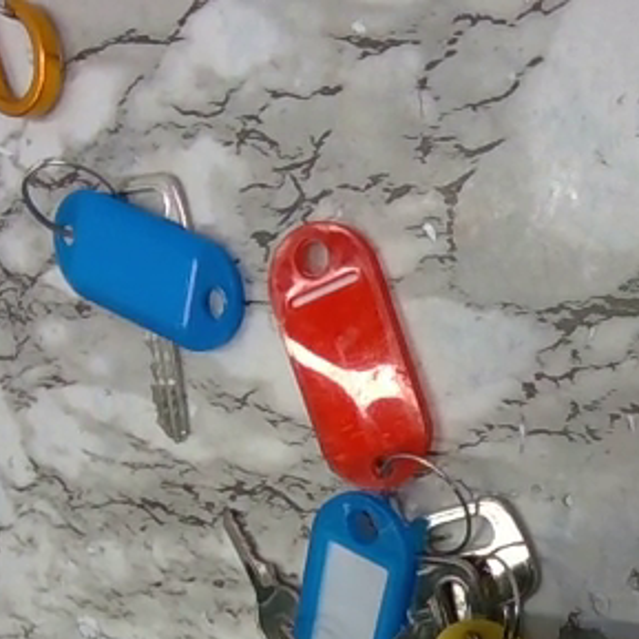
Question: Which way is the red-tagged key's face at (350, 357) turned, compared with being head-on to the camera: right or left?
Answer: left

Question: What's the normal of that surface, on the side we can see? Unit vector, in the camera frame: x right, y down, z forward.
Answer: x=-0.53, y=-0.04, z=-0.85

